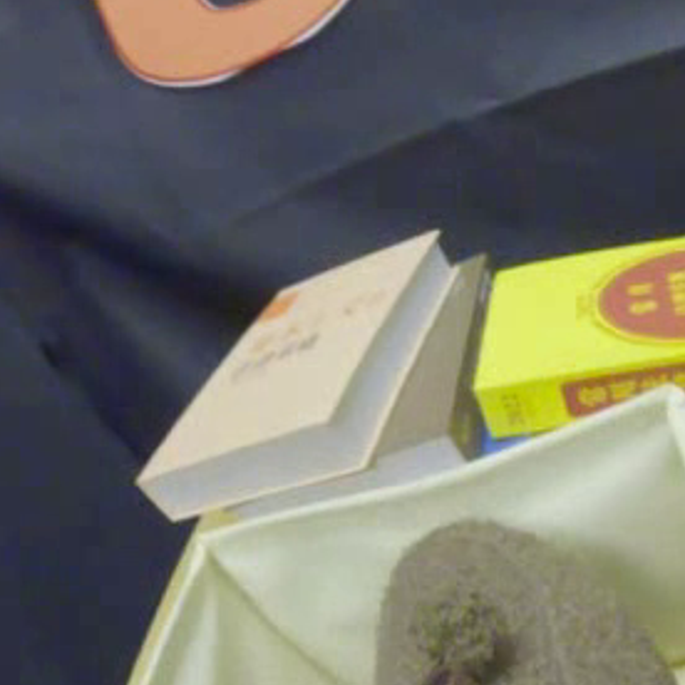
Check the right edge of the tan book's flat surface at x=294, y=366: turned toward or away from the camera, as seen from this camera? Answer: toward
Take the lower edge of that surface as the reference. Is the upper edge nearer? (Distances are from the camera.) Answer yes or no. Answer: no
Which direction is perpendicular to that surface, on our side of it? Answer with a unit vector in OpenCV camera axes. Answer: (-0.48, -0.80, -0.37)
